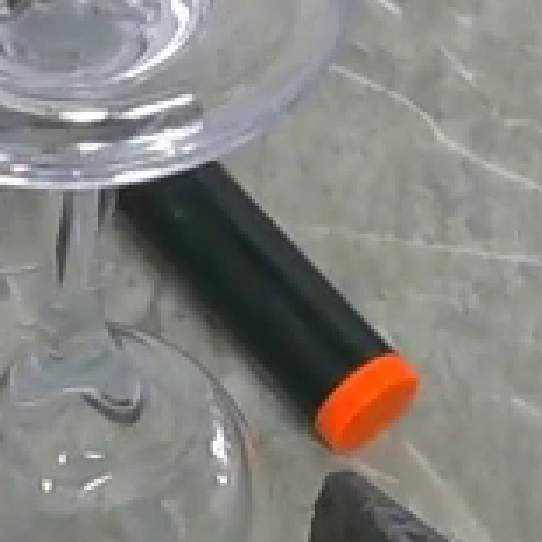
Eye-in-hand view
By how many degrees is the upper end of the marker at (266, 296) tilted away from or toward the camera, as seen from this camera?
25 degrees away
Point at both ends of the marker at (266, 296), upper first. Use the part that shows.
(144, 170) and (391, 424)
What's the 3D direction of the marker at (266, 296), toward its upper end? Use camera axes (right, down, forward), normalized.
[-0.63, -0.65, 0.43]
